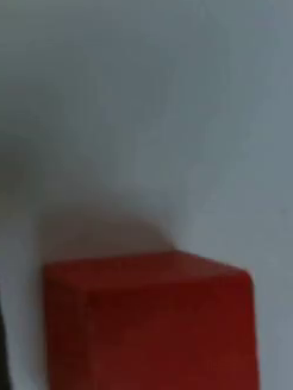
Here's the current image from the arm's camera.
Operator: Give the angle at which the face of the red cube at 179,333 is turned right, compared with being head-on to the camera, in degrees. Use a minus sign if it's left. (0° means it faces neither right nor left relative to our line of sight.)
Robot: 24
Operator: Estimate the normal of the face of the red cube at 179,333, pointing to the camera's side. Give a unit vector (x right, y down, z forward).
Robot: [0.38, -0.02, -0.92]
